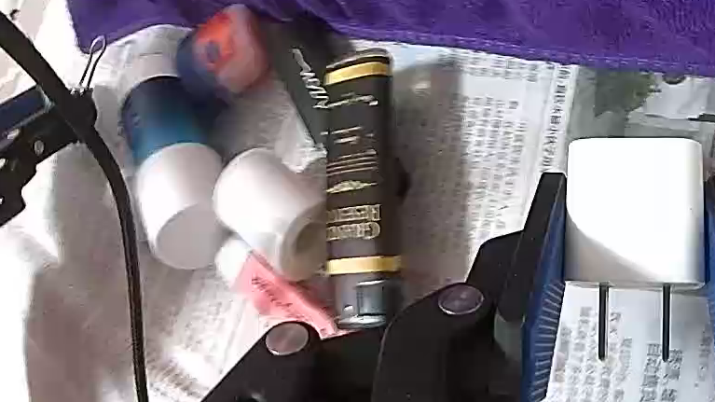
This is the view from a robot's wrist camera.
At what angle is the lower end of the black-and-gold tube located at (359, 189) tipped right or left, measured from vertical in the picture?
right by 2°
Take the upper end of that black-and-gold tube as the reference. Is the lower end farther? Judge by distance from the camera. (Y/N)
N
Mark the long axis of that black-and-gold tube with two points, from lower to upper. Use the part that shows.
(369, 330) and (361, 48)
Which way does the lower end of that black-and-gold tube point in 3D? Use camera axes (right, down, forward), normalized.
[0.00, 0.98, -0.22]
